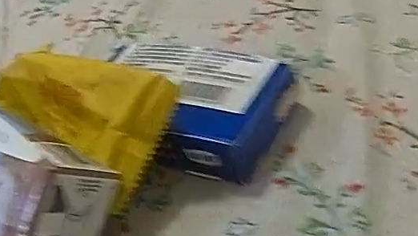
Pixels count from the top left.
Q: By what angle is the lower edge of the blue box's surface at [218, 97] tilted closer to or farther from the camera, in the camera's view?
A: Closer by 50 degrees.
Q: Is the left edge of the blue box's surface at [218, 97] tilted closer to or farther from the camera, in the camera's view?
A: Farther.
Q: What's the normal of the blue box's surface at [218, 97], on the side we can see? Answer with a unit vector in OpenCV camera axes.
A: [-0.19, -0.73, -0.66]
